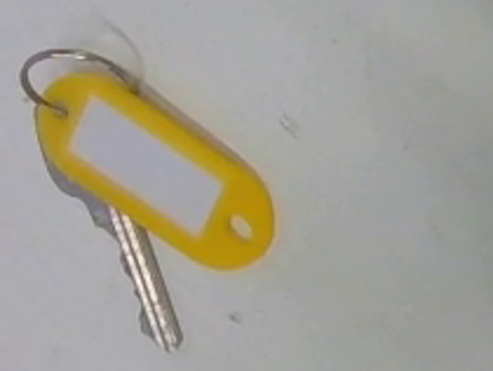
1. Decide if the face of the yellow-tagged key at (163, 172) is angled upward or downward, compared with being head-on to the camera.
Down.
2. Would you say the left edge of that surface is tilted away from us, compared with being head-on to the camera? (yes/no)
Yes.
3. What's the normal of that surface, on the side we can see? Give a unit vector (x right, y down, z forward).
(-0.62, 0.27, -0.73)
